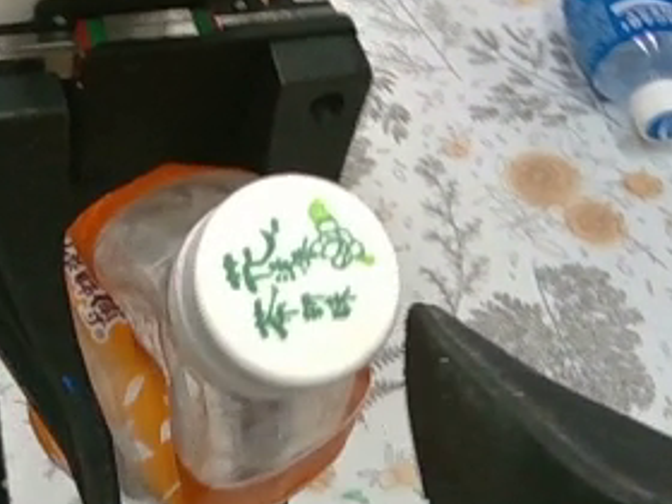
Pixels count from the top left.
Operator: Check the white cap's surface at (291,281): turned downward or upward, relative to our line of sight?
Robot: upward
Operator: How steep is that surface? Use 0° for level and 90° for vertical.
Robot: 28°
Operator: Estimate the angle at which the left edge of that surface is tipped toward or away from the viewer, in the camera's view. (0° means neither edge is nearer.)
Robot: 14° toward the viewer
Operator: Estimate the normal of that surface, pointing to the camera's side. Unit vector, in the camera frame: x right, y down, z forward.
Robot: x=0.28, y=-0.23, z=-0.93
